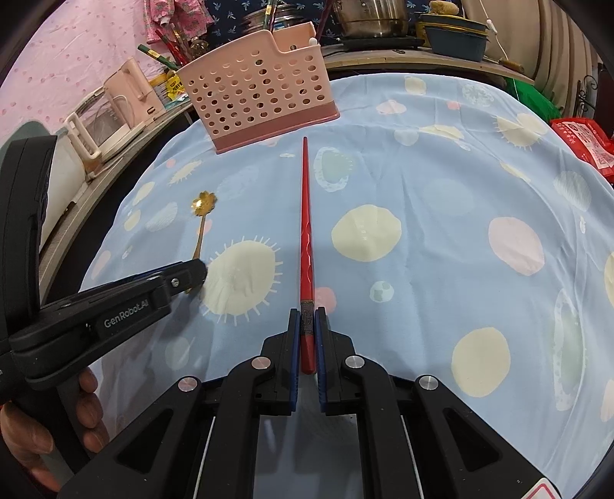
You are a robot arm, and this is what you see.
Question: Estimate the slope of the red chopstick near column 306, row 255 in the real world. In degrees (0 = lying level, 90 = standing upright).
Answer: 2°

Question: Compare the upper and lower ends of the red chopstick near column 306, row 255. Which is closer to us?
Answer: the lower end

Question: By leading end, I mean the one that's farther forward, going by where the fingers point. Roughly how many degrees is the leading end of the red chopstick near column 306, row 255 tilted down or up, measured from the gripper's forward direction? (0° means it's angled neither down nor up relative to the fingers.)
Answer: 38° up

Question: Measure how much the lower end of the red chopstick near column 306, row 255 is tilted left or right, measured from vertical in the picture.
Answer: 1° right

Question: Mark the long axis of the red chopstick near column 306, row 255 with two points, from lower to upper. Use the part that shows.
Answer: column 307, row 374 and column 305, row 136

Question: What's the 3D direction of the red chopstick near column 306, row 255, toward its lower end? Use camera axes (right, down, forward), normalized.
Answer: [0.01, 0.77, -0.63]

